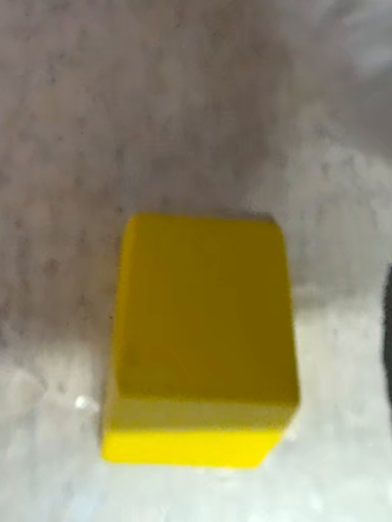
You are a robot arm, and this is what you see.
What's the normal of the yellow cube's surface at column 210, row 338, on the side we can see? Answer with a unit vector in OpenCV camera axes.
(0.13, -0.47, -0.87)
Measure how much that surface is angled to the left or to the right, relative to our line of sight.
9 deg right.
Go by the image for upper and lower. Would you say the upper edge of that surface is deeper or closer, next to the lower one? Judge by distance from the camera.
Deeper.
